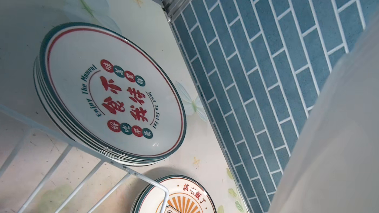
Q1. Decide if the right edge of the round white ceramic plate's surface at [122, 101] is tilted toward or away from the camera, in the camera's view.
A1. away from the camera

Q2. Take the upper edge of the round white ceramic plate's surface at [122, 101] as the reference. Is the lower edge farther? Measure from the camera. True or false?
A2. false

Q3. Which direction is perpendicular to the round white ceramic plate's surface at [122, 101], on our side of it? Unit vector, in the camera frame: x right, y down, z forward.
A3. [0.65, -0.46, -0.60]

